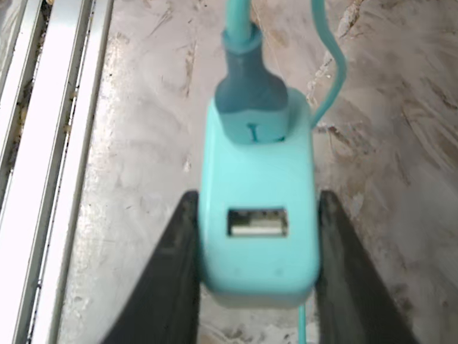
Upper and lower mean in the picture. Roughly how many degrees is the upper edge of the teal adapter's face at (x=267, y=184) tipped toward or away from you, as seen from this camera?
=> 12 deg away
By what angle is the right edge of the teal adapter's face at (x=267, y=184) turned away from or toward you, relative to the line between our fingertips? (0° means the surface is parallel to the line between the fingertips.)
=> 1 deg away
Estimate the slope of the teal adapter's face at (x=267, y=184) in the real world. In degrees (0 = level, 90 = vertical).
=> 10 deg
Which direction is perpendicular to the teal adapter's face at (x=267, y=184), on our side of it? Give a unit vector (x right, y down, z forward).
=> (-0.04, -0.22, -0.97)
